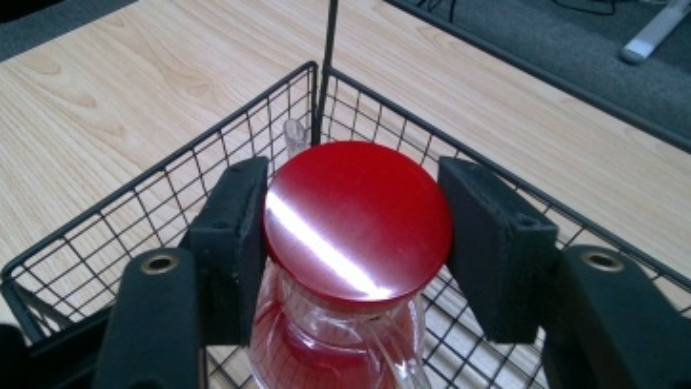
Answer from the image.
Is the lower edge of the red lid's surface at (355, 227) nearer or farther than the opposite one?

Nearer

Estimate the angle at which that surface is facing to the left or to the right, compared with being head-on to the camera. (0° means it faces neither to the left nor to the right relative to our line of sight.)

8 deg to the right

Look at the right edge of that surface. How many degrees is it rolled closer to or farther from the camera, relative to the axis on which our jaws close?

2 deg farther from the camera

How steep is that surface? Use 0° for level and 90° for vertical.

2 deg

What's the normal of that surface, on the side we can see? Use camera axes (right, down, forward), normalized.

[0.10, -0.57, -0.82]

